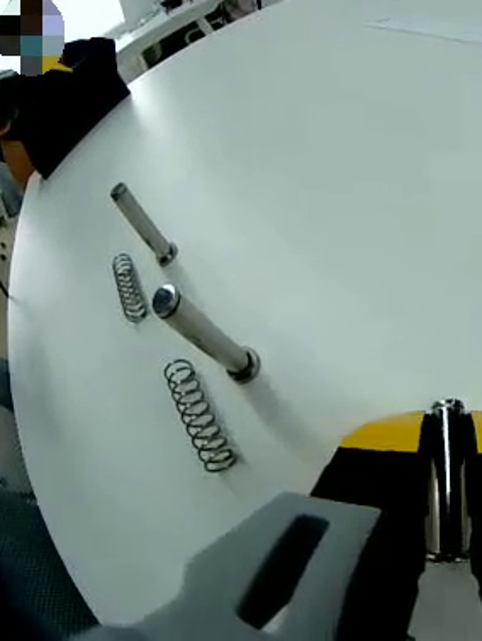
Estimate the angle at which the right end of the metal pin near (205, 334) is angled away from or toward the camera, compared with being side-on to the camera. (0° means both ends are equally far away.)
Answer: 49° away
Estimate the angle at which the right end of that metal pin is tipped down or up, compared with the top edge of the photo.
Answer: 39° down
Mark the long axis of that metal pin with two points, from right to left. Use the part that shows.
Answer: (256, 374) and (156, 291)
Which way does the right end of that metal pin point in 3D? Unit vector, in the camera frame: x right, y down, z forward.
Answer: (0.47, 0.44, 0.76)
